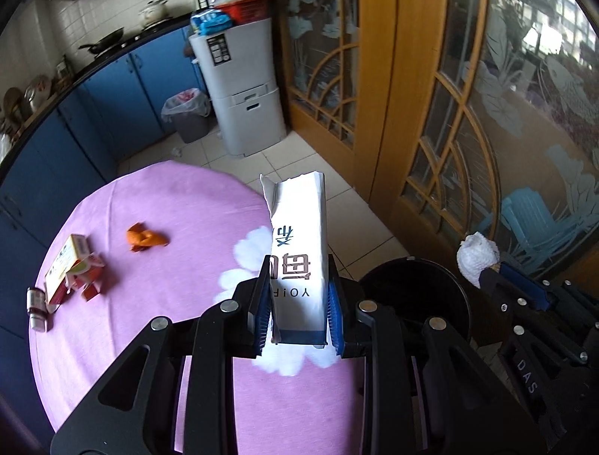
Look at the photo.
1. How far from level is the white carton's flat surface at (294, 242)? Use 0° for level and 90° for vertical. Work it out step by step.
Normal (right, down, forward): (-0.35, -0.31, -0.88)
Up: (-0.09, -0.52, -0.85)
Result: 19°
